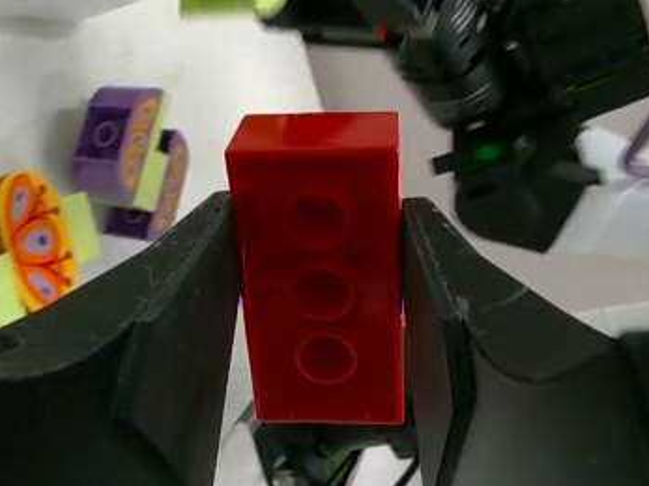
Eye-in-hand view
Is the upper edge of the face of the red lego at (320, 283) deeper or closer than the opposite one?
closer
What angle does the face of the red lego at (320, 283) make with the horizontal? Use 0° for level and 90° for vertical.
84°
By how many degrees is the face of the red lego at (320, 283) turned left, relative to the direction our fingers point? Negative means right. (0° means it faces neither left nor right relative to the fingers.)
5
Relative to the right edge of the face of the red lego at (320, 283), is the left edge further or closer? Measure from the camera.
further
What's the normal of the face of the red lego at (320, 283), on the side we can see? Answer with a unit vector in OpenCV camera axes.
(-0.12, 0.49, -0.87)
